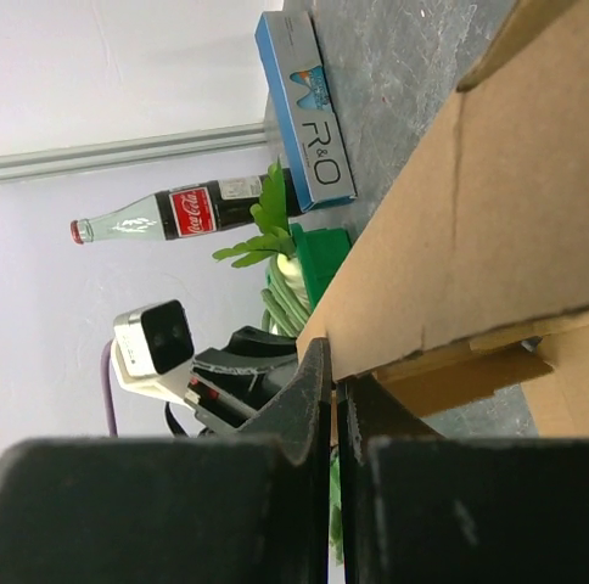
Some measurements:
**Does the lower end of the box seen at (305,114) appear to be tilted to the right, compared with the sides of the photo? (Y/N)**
Y

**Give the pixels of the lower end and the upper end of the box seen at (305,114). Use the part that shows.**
(329,207) and (277,8)

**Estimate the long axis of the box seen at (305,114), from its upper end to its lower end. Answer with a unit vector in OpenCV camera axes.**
(0.25, 0.97, -0.02)

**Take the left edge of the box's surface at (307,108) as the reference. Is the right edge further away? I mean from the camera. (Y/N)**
Y

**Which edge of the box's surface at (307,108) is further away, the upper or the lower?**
Upper.

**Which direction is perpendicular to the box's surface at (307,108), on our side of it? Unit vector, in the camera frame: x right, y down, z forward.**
(0.31, -0.09, -0.94)

